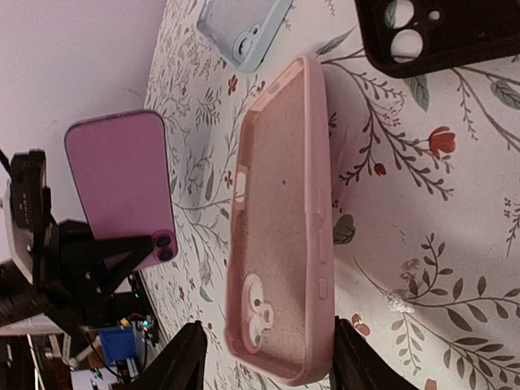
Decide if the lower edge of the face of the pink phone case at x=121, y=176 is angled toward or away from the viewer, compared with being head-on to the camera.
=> Away
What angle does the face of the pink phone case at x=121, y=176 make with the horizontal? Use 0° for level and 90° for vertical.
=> 89°
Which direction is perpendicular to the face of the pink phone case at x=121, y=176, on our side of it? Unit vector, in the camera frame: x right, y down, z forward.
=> x=0.46, y=0.55, z=-0.69
